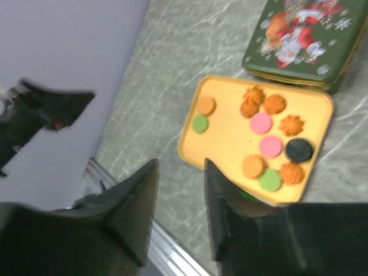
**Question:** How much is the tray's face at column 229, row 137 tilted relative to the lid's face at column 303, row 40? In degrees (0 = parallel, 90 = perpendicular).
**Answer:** 2°

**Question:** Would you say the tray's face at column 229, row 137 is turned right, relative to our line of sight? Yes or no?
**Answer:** no

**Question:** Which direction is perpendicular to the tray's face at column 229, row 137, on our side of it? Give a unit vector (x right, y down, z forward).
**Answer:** (-0.64, -0.15, -0.76)

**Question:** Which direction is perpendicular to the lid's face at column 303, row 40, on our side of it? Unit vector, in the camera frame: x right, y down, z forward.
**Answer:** (-0.63, -0.18, -0.75)

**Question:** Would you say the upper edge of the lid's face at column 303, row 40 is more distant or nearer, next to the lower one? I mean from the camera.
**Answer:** more distant

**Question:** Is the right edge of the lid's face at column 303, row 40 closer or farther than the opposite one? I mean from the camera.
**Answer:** closer

